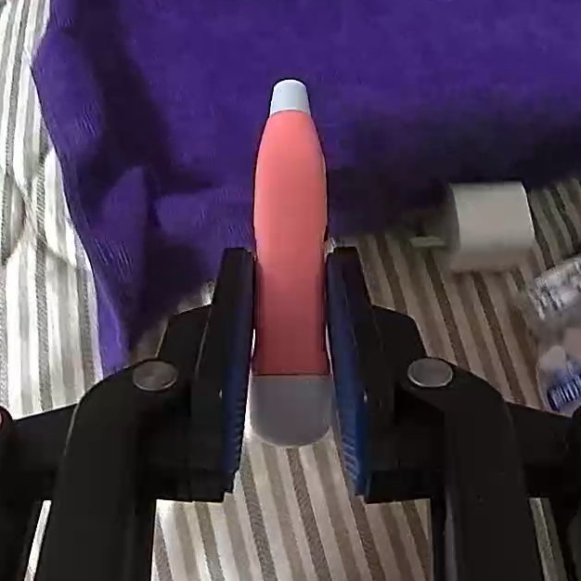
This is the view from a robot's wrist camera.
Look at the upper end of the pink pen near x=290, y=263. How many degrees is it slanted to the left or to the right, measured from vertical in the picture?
0°
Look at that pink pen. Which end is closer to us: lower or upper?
Lower
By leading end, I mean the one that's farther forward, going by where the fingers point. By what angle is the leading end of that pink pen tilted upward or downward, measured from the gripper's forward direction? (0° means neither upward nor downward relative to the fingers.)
42° up
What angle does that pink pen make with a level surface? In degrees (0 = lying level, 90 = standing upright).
2°
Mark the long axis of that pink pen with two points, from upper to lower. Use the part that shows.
x=290, y=80 and x=291, y=446
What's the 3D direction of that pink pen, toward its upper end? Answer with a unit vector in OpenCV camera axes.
x=0.00, y=-0.96, z=0.27
